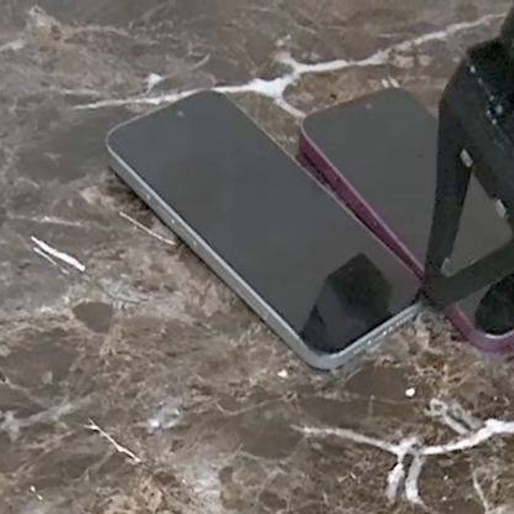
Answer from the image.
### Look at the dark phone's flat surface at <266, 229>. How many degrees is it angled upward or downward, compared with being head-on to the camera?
Upward by 53 degrees

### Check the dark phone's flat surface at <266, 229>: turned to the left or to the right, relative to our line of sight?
To the right

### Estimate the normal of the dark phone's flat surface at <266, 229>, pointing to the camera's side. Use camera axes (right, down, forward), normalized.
(0.13, -0.78, -0.61)

